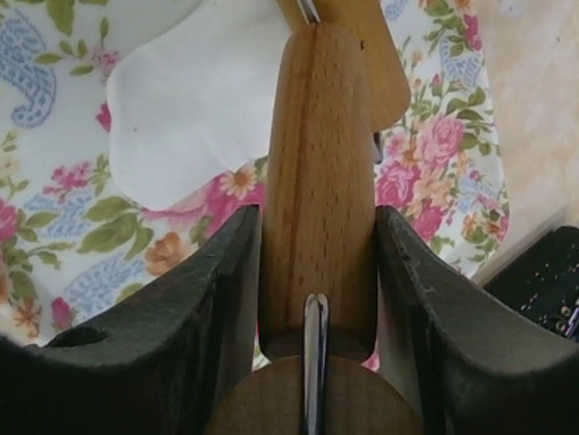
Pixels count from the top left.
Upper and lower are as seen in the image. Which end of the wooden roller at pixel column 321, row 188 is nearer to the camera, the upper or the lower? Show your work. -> Ends: upper column 321, row 23; lower column 321, row 361
Axis, lower to upper (right, down, forward): x=0.03, y=-0.83, z=0.55
Result: lower
